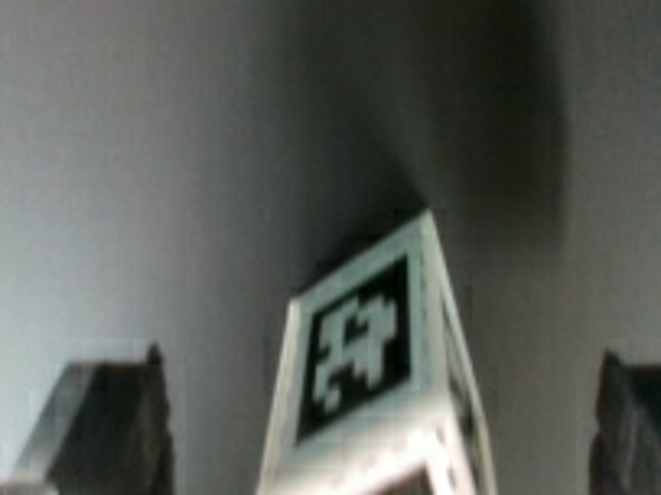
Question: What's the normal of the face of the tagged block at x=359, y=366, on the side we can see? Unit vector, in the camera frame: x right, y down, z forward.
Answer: (-0.43, -0.81, -0.41)

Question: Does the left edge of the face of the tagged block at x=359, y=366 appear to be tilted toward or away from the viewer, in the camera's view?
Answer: away

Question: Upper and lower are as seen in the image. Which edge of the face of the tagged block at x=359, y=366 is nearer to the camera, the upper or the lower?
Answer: lower

